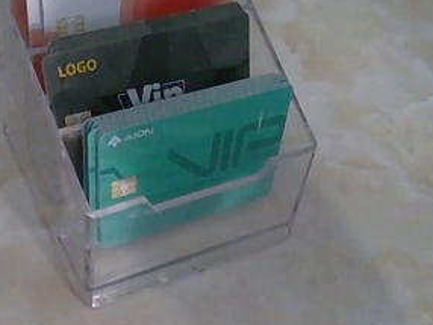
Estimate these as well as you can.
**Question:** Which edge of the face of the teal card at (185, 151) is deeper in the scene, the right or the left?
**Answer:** Right.

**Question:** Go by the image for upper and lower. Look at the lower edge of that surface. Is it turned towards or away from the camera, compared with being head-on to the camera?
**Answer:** Away.

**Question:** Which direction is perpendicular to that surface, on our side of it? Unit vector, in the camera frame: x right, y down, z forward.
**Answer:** [0.55, 0.50, -0.67]

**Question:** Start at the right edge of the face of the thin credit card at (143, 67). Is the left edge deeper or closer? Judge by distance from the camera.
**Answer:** Closer.

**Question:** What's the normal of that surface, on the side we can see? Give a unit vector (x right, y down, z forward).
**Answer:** [0.56, 0.19, -0.81]

